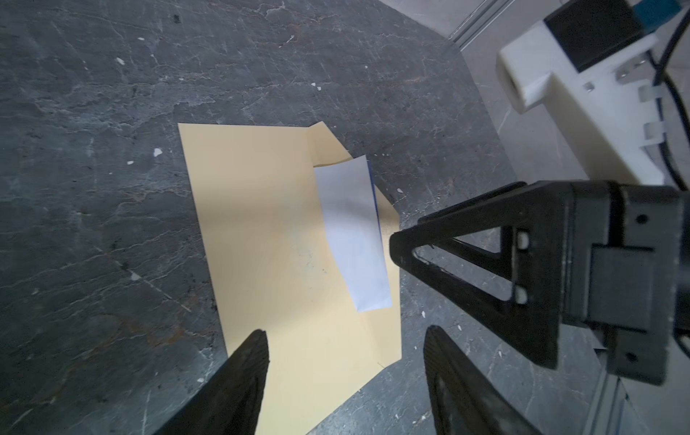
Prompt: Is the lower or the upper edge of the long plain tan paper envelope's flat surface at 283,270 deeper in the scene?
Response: the upper edge

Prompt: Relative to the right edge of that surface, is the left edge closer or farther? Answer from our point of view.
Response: closer

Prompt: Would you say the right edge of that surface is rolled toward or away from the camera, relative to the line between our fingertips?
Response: away from the camera

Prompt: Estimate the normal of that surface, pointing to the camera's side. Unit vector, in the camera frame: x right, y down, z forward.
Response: [0.53, -0.30, -0.79]

